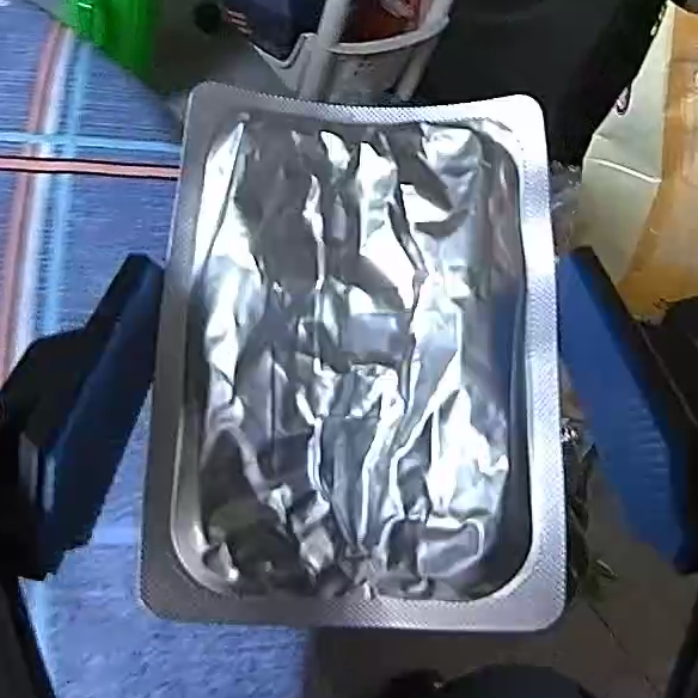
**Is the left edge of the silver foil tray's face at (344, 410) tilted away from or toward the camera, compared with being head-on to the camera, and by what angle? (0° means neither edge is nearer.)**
3 degrees away

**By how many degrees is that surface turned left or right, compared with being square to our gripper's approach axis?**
3 degrees left

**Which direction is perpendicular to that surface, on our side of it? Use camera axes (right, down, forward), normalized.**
x=-0.05, y=-0.15, z=-0.99

